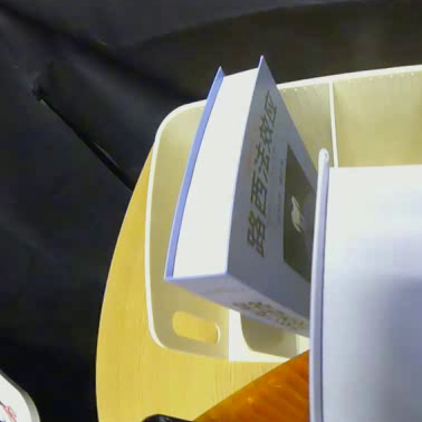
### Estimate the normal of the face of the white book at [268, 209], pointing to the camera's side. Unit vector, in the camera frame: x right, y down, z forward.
x=0.84, y=-0.17, z=-0.52

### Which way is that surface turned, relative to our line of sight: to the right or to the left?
right

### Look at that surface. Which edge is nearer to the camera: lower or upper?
lower

